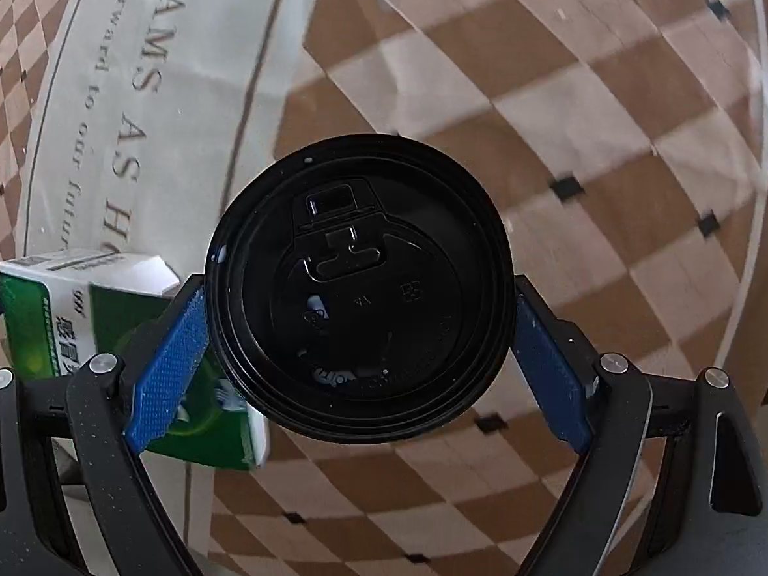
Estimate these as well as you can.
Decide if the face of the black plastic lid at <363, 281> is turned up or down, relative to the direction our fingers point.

up

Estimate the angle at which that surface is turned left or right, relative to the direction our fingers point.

2° left

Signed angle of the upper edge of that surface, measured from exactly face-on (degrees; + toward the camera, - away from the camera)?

2

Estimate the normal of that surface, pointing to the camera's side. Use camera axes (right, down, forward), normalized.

x=0.03, y=0.06, z=-1.00

